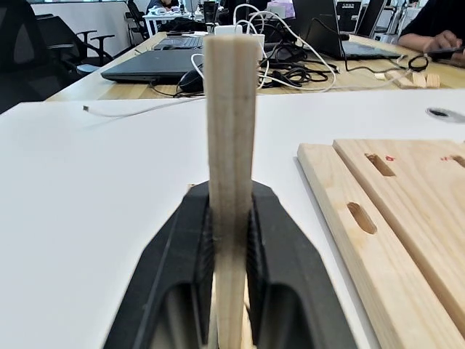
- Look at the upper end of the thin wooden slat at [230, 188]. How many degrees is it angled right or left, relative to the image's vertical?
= right by 1 degree
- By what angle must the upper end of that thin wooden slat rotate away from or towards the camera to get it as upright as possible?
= turn it towards the camera by 16 degrees
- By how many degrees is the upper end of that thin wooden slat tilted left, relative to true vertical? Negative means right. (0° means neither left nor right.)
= -2
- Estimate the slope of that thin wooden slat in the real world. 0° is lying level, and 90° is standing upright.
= 74 degrees
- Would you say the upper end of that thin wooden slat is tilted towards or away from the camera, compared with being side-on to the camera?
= towards
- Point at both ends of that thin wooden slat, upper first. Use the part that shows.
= [231, 35] and [228, 348]
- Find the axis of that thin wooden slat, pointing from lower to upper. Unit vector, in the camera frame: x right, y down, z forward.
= [0.02, -0.93, -0.37]
